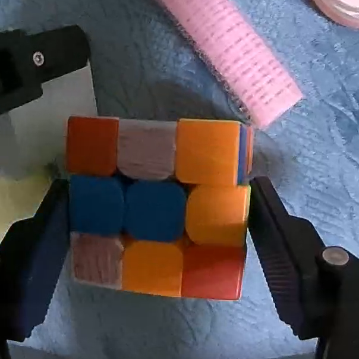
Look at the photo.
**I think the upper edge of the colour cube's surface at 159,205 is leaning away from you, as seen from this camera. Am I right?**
No.

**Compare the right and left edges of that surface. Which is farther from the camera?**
The left edge.

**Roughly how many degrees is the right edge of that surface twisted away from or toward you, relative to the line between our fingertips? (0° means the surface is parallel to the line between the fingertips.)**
11° toward me.

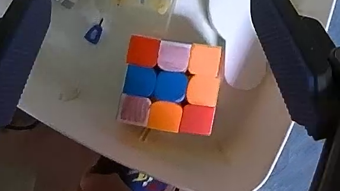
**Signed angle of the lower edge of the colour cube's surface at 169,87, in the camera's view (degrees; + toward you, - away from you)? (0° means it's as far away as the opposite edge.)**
-3

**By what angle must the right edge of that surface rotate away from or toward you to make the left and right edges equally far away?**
Turn it 1° away from me.

